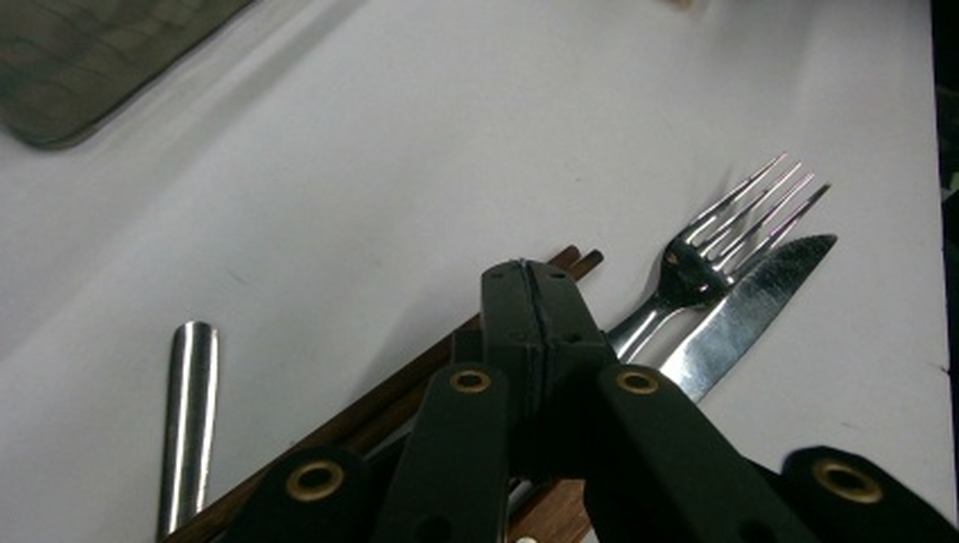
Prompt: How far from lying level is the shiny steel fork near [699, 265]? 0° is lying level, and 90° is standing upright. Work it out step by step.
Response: Ends: lower [617, 357]; upper [793, 159]
Axis, upper to lower (right, down, forward): [-0.70, 0.56, -0.45]
Up: [0.16, -0.45, -0.88]
Result: 2 degrees.

